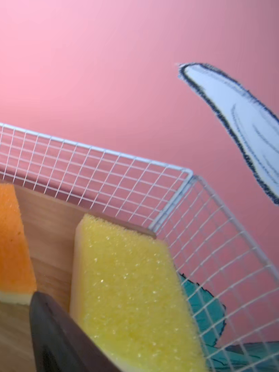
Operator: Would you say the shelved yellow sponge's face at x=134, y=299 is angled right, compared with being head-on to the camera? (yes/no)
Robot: Yes.
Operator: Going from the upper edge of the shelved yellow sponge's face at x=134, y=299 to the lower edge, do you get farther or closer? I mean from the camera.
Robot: Closer.
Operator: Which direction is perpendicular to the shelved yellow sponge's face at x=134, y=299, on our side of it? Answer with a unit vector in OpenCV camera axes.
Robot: x=0.42, y=-0.79, z=-0.45
